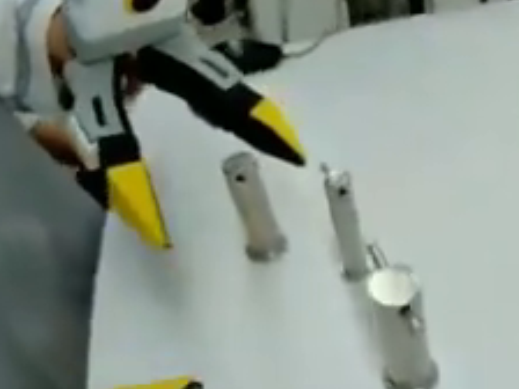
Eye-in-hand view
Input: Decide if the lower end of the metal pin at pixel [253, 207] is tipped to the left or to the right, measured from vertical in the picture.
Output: Right.
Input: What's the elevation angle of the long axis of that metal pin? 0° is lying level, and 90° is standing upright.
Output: 88 degrees.
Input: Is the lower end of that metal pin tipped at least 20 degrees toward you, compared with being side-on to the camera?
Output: No.
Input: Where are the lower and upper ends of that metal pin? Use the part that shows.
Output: [272, 260] and [236, 154]
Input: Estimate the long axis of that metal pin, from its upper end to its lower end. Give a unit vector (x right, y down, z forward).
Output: x=0.25, y=0.78, z=0.58
